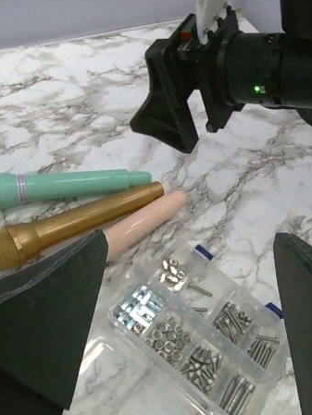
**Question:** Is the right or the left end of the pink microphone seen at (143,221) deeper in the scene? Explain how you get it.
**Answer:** Ends: right (184,194); left (100,249)
Axis, left to right (right, down, forward): (0.72, -0.47, 0.51)
Result: the right end

